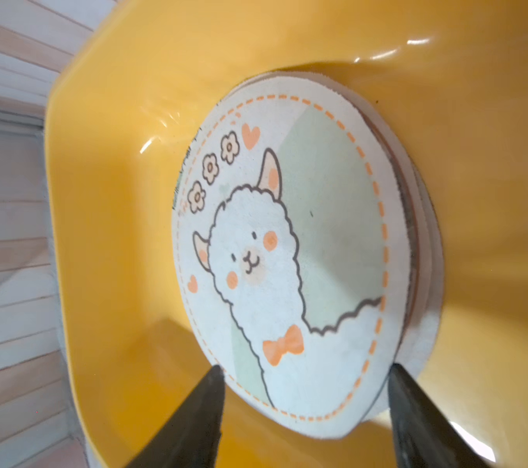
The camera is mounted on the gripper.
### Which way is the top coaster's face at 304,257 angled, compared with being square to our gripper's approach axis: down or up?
Up

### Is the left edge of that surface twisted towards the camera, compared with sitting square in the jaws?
Nope

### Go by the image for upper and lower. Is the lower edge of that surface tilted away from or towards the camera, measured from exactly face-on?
Away from the camera

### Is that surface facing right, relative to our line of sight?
Nope

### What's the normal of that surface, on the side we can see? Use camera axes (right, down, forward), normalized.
x=-0.73, y=0.08, z=-0.68

